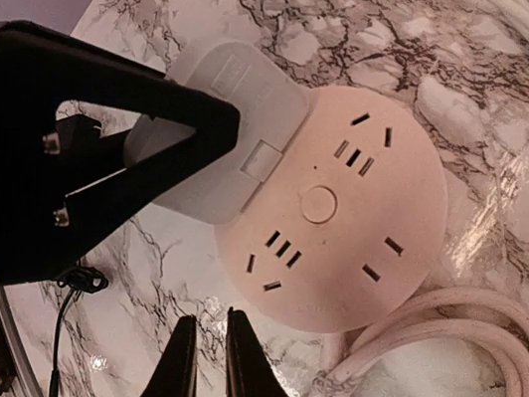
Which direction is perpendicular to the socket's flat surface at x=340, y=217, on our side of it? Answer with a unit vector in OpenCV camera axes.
(-0.45, -0.16, -0.88)
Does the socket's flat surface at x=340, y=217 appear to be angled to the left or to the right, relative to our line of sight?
Left
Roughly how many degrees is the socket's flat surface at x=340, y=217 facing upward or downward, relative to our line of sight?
6° up
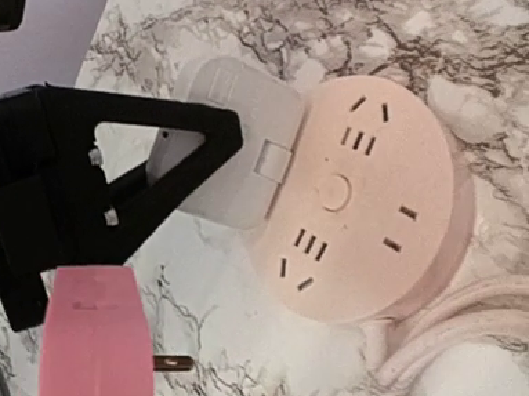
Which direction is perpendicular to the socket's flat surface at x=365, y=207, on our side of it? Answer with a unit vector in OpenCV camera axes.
(-0.62, -0.19, -0.76)
